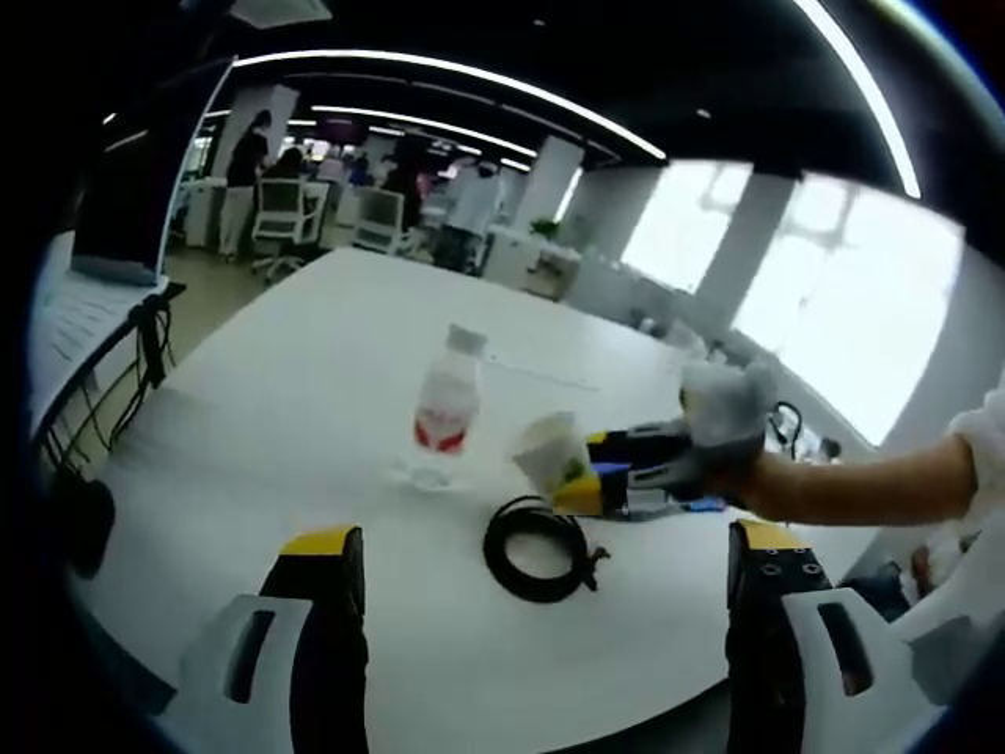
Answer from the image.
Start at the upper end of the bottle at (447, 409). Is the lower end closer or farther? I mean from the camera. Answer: Farther.
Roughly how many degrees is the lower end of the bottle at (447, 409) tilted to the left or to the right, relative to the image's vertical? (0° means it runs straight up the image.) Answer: Left by 14°.
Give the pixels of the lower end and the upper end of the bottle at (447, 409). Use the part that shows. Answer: (428, 489) and (469, 329)
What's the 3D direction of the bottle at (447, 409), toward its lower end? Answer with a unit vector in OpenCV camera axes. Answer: [-0.30, 0.89, 0.35]
